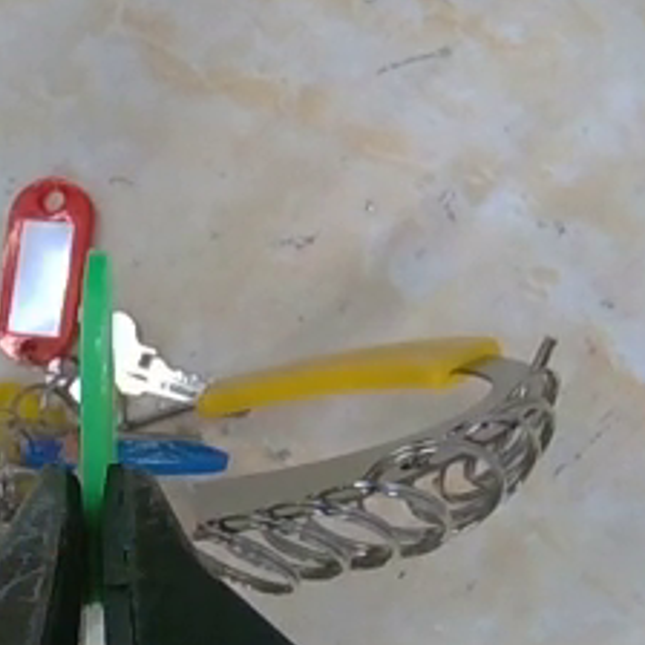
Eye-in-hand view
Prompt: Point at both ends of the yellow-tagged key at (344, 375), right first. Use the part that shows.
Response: (500, 349) and (196, 400)

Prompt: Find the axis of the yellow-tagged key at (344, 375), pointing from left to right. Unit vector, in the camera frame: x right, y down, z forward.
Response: (0.98, -0.17, 0.05)

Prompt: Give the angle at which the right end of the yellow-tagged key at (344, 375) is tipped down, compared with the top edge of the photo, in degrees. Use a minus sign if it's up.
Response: -9

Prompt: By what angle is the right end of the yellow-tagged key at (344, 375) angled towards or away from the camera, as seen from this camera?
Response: 4 degrees away from the camera

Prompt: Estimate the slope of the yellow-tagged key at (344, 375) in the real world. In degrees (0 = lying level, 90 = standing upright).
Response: 1 degree

